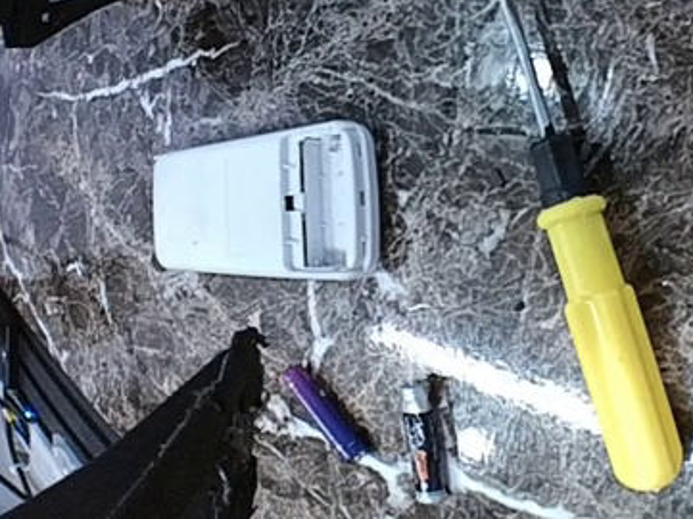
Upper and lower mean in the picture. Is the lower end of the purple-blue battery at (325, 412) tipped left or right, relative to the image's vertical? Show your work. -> Ends: lower (361, 457); upper (290, 367)
Result: Right
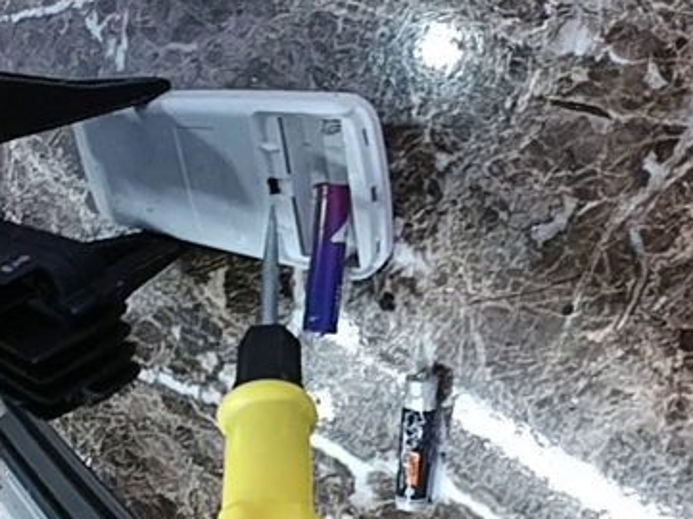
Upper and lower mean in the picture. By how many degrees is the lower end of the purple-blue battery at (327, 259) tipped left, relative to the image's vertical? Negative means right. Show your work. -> Ends: lower (317, 334); upper (337, 184)
Result: 7
